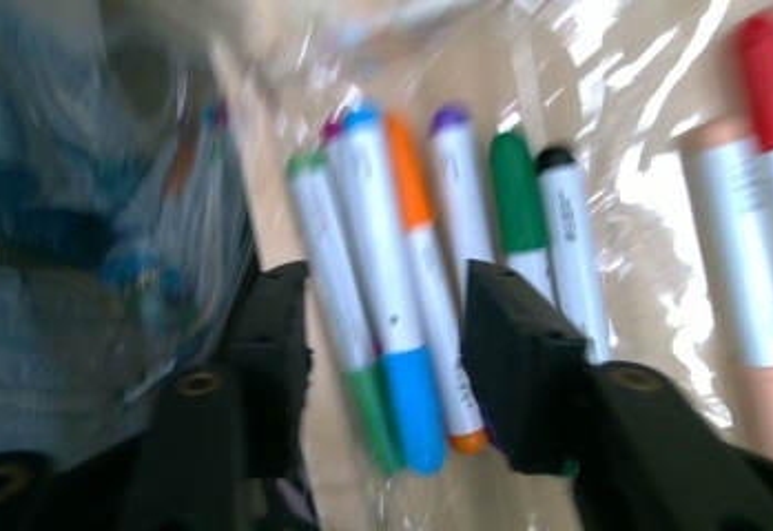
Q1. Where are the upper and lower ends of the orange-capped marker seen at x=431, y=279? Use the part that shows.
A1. x=394, y=112 and x=468, y=453

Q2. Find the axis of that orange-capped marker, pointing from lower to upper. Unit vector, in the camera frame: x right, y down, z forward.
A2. [-0.21, -0.98, -0.02]

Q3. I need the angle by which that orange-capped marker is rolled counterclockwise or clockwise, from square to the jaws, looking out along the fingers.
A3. CCW by 13 degrees

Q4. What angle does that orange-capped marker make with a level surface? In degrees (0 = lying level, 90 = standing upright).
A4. 3 degrees

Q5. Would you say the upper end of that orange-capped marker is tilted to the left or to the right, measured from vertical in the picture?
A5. left

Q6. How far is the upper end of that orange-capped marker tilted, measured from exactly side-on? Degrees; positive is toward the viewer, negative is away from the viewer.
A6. 4

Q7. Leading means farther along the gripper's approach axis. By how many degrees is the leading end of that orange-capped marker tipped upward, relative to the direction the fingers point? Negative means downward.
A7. 72

